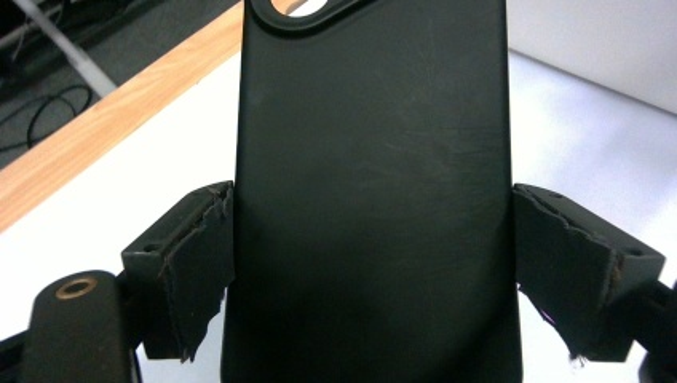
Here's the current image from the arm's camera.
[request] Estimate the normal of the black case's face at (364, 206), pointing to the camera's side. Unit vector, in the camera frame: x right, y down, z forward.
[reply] (0.00, -0.10, -0.99)
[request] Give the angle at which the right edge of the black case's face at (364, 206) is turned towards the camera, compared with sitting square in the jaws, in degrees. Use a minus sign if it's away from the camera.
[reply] 0
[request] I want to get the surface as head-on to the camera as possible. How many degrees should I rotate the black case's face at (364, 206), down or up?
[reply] turn it down by 3 deg
